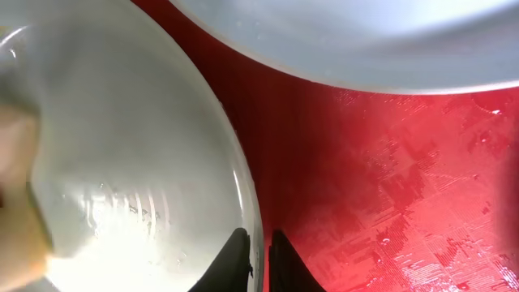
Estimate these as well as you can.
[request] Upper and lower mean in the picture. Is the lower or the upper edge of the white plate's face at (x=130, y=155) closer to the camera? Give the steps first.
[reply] Normal (right, down, forward): (-0.27, 0.23, -0.93)
Result: upper
